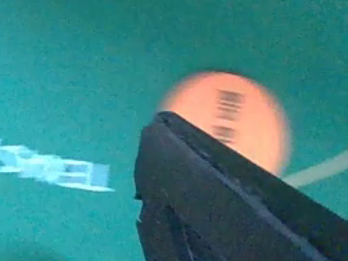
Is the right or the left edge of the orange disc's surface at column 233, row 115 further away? The right edge.
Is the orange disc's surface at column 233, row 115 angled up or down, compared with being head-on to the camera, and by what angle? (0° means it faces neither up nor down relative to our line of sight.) 3° down.
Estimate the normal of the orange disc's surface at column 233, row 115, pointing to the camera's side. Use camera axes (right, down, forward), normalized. [0.47, 0.07, -0.88]
